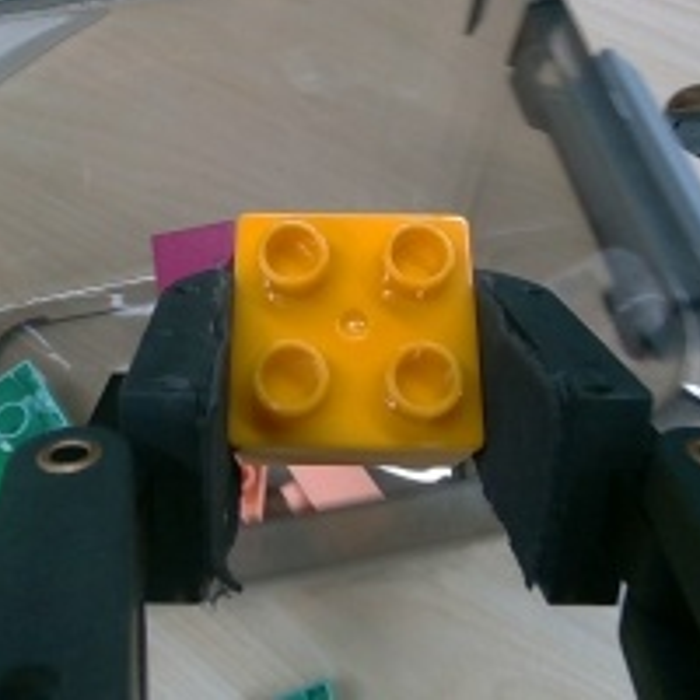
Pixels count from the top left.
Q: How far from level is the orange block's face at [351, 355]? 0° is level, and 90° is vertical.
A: 9°
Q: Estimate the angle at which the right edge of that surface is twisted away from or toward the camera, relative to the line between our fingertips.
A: toward by 4°
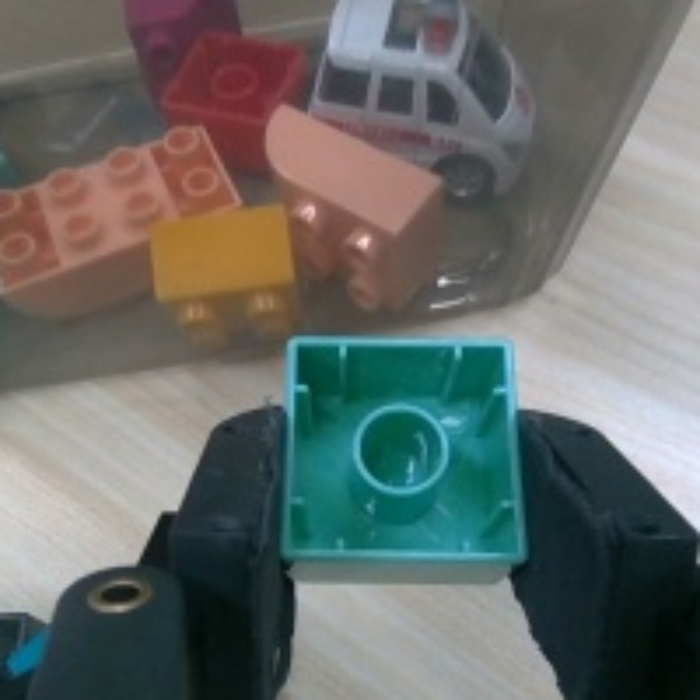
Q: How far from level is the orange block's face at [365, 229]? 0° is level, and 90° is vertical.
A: 87°
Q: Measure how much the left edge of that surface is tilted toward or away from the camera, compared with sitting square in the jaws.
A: toward by 8°
